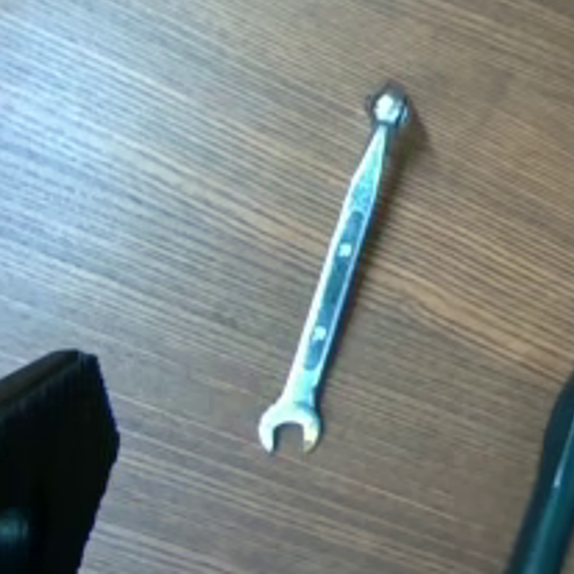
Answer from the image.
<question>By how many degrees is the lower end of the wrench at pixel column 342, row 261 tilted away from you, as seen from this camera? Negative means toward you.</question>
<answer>-5</answer>
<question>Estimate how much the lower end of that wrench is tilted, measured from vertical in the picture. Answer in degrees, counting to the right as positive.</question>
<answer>-18</answer>
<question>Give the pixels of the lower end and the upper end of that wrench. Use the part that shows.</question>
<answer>column 280, row 455 and column 397, row 85</answer>
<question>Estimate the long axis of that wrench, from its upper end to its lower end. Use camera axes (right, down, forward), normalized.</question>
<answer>(-0.29, 0.96, -0.05)</answer>
